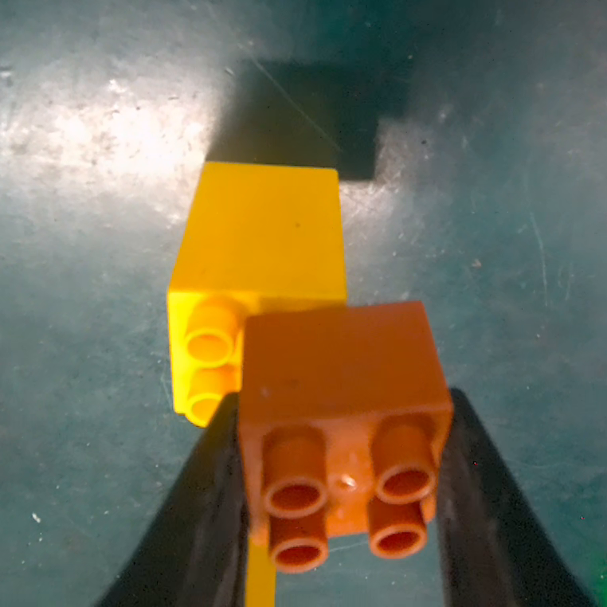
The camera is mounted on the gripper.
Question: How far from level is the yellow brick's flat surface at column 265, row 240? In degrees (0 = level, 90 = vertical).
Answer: 88 degrees

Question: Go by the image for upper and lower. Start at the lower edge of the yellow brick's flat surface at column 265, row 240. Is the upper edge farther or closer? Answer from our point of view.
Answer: Farther

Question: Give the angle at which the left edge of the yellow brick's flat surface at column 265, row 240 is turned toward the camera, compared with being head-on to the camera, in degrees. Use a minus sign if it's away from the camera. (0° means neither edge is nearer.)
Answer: 4

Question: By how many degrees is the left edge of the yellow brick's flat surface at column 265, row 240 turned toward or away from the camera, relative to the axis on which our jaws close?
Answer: 6 degrees toward the camera

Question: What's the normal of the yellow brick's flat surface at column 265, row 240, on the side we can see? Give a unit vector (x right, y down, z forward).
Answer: x=0.08, y=-0.67, z=-0.74

